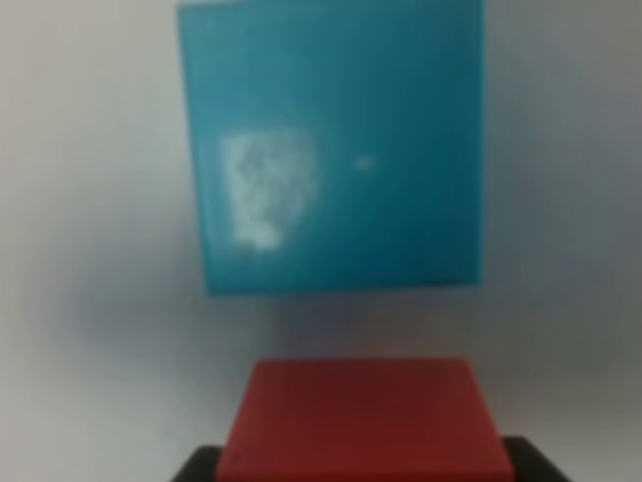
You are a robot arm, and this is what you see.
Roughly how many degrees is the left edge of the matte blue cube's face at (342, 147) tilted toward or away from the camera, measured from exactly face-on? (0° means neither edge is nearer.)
away by 1°
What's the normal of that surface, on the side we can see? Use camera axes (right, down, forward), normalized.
(-0.04, 0.21, -0.98)
